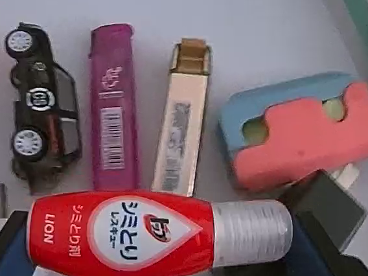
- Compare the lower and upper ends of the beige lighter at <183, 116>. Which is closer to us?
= lower
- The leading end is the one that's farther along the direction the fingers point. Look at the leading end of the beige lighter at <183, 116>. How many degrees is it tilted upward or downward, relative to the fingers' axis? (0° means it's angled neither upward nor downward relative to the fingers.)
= up by 55°
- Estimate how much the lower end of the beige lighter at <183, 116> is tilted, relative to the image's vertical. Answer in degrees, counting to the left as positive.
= 10
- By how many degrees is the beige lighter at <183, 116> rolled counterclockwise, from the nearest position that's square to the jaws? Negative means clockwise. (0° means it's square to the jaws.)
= -12
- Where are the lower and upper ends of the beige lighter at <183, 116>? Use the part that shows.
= <170, 193> and <196, 38>
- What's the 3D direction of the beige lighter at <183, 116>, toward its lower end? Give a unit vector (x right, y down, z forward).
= x=-0.16, y=0.95, z=-0.28
